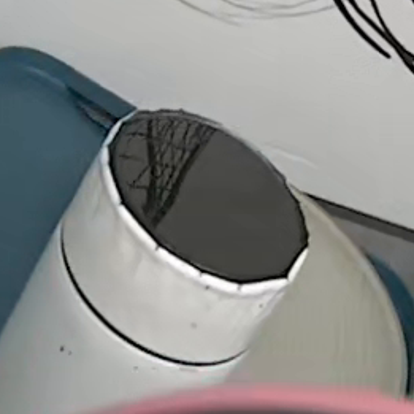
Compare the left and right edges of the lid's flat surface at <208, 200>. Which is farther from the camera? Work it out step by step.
Normal (right, down, forward): (0.44, -0.67, -0.60)
Result: Right

